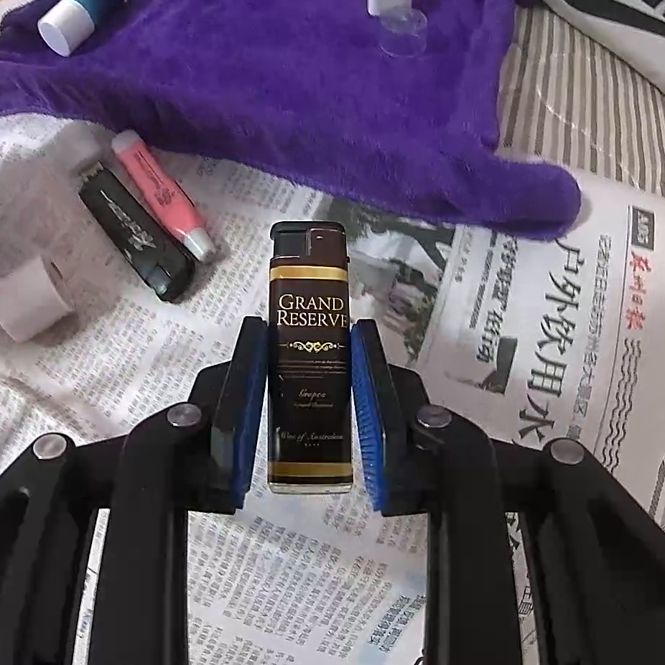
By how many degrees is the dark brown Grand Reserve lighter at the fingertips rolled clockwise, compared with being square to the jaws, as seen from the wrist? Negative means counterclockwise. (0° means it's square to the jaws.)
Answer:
-2
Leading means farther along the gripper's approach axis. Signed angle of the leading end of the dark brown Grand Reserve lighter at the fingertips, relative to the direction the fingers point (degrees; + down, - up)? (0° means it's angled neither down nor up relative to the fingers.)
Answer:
-50
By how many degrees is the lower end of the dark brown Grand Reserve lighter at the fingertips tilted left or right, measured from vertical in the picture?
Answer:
2° right.
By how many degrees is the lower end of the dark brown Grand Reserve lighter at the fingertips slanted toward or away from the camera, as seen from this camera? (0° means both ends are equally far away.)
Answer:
8° toward.
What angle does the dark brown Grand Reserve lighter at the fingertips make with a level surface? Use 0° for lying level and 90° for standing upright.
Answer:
6°.
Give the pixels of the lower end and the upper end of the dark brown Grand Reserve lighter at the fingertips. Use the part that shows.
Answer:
(313, 493) and (306, 222)
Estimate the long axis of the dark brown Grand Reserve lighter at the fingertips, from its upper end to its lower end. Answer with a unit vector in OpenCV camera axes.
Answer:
x=0.04, y=0.98, z=-0.18
